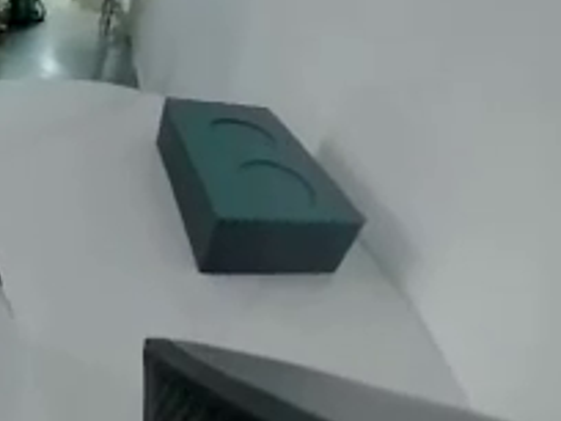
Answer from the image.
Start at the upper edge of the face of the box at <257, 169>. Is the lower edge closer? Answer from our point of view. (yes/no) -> Yes
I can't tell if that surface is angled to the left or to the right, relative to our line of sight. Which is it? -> To the right
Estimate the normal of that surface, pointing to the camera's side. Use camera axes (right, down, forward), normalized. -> [0.34, -0.77, -0.54]
